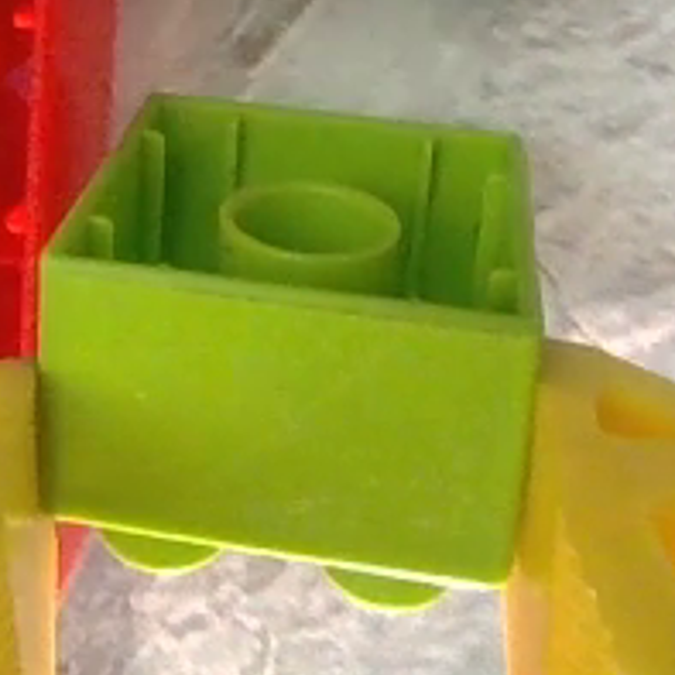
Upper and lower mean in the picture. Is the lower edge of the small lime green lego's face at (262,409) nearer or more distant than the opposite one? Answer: More distant
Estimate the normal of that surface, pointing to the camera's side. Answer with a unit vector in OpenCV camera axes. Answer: [-0.05, 0.43, -0.90]
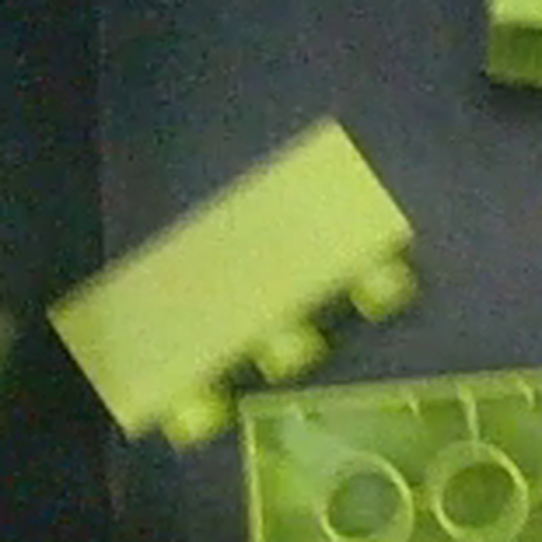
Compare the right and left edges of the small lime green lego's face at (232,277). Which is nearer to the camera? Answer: Right
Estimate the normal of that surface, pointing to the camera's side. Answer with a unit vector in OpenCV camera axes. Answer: [-0.17, -0.14, -0.98]
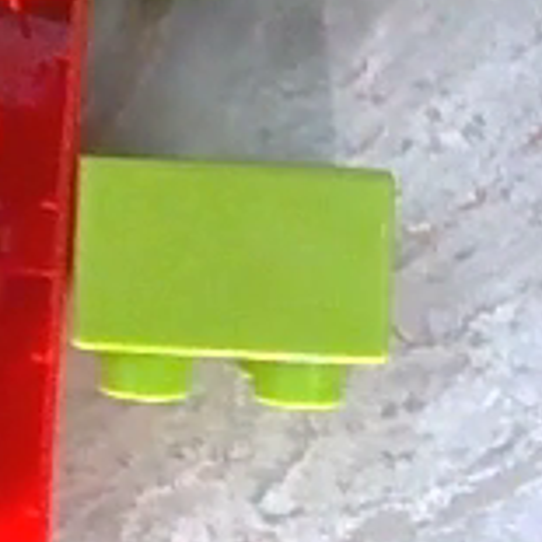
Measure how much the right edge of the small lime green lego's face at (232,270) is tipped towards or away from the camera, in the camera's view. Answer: Away by 5°
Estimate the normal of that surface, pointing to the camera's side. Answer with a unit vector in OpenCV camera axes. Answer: [0.12, 0.08, -0.99]
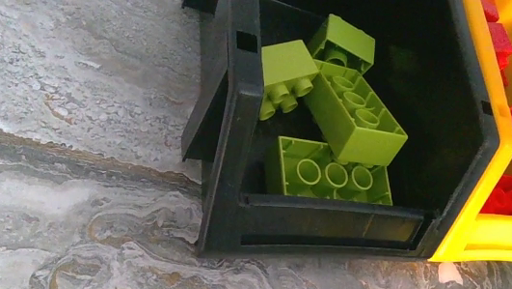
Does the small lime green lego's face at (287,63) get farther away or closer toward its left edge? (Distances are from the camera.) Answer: Closer
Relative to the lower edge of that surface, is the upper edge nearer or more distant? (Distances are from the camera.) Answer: More distant
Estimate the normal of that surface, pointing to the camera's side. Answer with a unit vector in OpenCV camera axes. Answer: [0.30, -0.46, -0.84]
